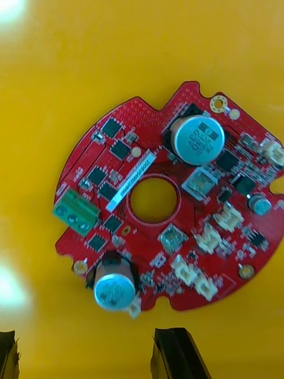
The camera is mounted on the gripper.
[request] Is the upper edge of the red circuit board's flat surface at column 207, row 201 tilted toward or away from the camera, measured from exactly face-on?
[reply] toward
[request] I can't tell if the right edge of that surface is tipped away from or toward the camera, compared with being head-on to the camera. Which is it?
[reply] away
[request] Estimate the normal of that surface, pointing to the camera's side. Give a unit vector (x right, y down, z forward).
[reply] x=0.09, y=0.27, z=-0.96
